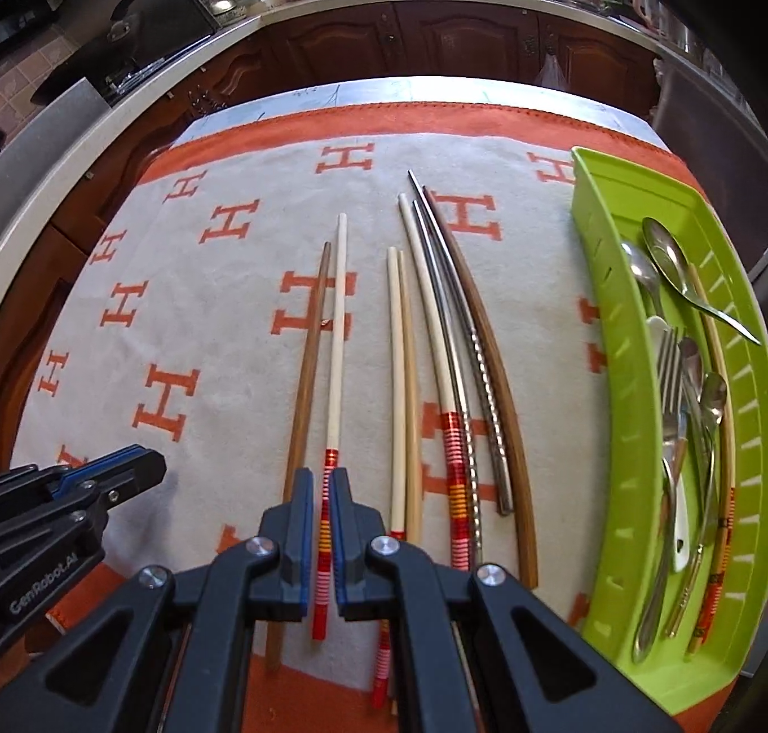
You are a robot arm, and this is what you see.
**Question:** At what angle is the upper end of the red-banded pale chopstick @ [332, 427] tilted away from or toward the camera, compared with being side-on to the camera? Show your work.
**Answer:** Ends: upper [343, 213]; lower [317, 640]
Axis, lower to upper (right, down, forward): [0.00, -0.92, 0.40]
Result: 20° away

